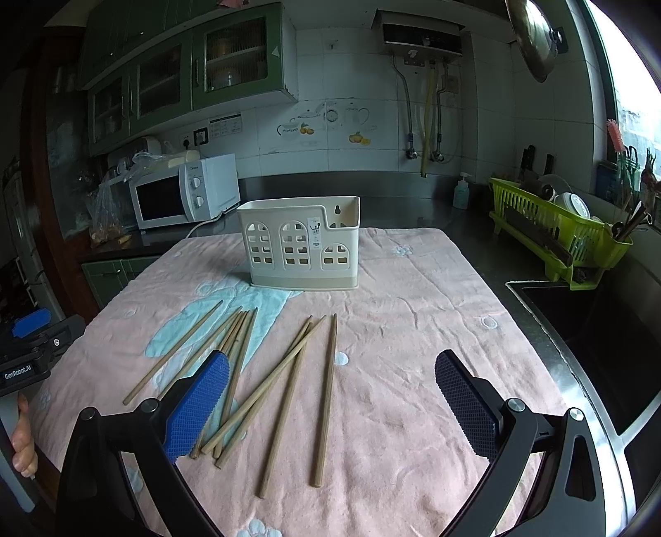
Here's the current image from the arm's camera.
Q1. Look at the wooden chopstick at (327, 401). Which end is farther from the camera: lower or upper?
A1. upper

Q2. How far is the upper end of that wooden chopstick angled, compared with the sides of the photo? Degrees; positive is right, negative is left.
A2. 6

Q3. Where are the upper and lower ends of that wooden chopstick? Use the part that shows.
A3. (335, 313) and (317, 487)

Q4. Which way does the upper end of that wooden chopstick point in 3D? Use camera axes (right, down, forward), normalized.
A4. (0.07, -0.49, 0.87)

